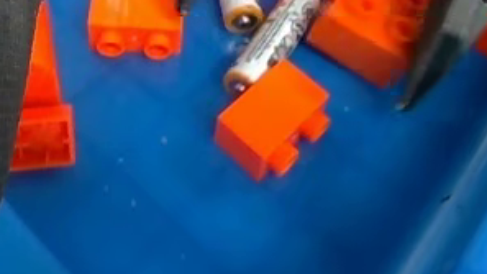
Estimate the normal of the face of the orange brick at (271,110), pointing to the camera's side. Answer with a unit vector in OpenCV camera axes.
x=0.06, y=-0.45, z=-0.89
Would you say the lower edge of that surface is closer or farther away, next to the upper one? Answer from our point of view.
closer
